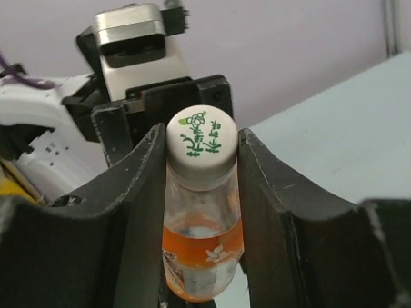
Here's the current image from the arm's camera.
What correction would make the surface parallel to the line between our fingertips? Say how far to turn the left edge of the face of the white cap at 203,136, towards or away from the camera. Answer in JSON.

{"turn": "away", "degrees": 3}

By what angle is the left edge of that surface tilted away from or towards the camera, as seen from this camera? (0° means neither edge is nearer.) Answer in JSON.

{"direction": "towards", "degrees": 2}

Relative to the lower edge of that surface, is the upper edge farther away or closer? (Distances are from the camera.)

farther away

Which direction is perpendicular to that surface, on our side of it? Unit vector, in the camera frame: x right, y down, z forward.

x=0.04, y=-0.33, z=-0.94

